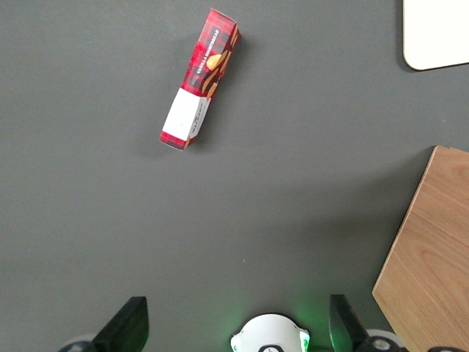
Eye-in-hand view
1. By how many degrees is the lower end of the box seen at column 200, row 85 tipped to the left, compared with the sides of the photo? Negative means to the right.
21
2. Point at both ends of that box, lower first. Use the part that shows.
column 175, row 148 and column 227, row 16
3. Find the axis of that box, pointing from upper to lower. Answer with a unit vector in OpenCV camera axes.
x=-0.40, y=0.88, z=0.24
